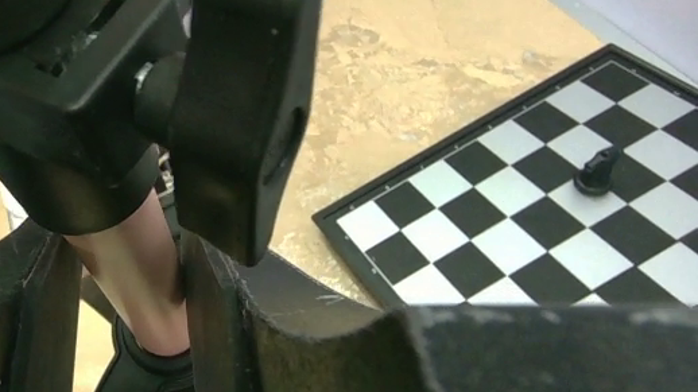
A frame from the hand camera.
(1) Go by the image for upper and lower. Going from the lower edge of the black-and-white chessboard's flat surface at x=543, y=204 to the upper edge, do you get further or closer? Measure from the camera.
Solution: further
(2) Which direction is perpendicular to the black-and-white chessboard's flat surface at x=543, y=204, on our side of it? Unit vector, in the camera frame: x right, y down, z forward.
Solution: (-0.05, -0.56, -0.83)
